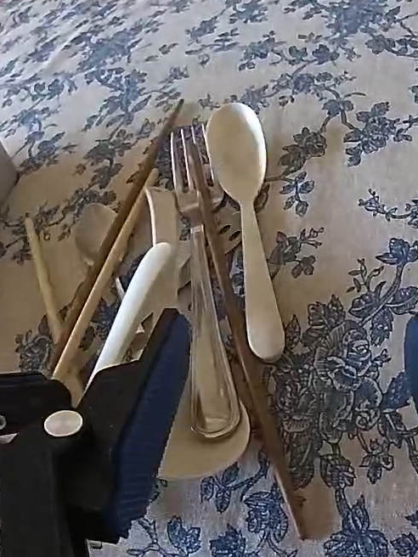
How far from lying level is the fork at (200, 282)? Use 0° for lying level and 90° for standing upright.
3°.

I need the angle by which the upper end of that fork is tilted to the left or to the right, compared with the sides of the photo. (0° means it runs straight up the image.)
Left by 8°.

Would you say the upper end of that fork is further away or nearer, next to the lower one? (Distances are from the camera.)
Further away.

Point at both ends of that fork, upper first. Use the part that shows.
(181, 126) and (224, 438)

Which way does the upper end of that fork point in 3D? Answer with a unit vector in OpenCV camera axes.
x=-0.11, y=-0.71, z=0.69

